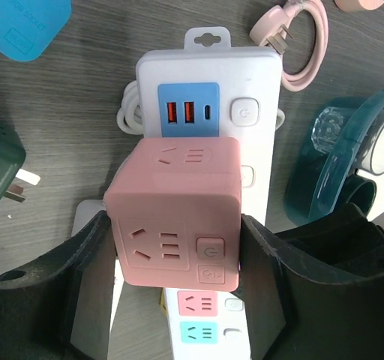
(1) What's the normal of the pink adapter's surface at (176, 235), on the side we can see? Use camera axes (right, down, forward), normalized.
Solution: (-0.11, 0.49, -0.86)
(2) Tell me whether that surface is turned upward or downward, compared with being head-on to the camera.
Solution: Down
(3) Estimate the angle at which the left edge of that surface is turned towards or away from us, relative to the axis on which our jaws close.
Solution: Away by 8 deg
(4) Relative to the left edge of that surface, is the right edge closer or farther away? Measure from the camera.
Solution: Closer
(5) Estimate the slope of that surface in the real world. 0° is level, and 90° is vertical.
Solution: 41 deg
